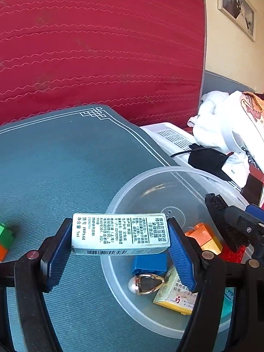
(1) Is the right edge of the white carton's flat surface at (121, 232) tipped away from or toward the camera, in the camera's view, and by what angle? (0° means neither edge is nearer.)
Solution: 5 degrees away
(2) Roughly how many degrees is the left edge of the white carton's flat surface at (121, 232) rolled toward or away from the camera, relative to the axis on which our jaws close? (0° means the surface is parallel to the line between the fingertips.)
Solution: 3 degrees toward
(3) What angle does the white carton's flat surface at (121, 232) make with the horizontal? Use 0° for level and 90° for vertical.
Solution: 8 degrees
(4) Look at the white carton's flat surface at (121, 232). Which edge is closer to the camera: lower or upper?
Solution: lower
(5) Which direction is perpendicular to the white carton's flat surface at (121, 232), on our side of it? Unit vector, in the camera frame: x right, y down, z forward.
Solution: (0.13, -0.62, -0.78)
